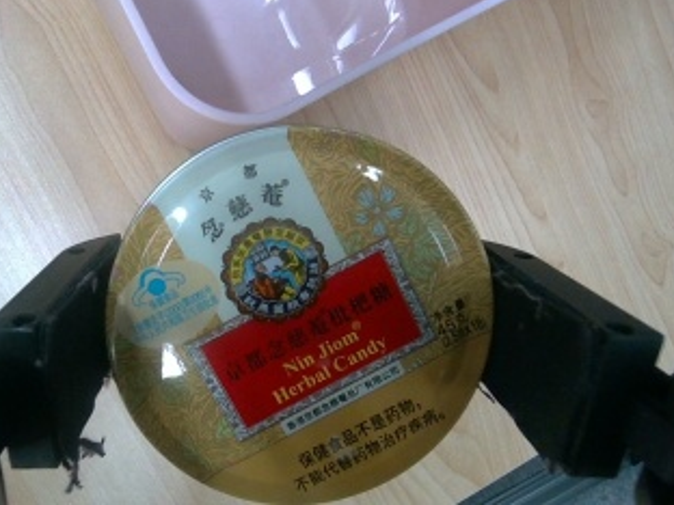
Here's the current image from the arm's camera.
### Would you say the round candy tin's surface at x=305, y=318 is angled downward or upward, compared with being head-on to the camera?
down

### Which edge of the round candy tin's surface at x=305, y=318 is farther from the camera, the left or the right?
right

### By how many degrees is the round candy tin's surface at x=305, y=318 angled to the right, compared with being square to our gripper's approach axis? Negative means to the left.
3

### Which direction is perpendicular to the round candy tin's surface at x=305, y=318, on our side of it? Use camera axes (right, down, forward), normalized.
[0.24, 0.14, -0.96]

